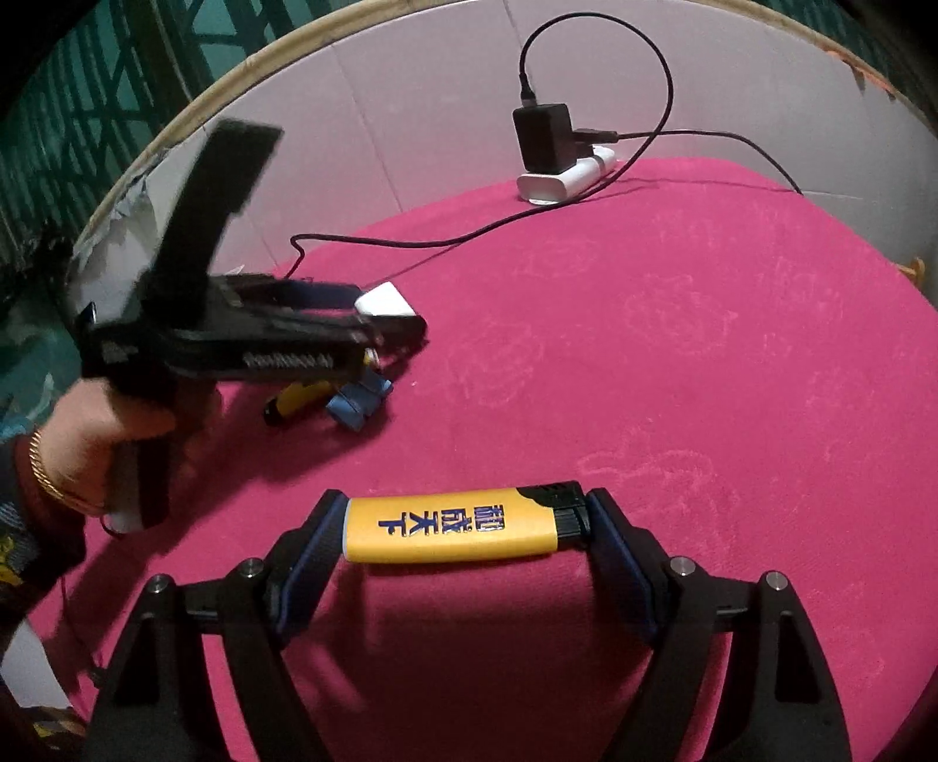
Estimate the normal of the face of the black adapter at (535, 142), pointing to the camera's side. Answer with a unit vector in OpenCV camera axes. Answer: (-0.55, 0.72, -0.43)
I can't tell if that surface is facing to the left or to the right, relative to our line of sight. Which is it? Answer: Left
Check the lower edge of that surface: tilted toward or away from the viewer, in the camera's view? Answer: Away
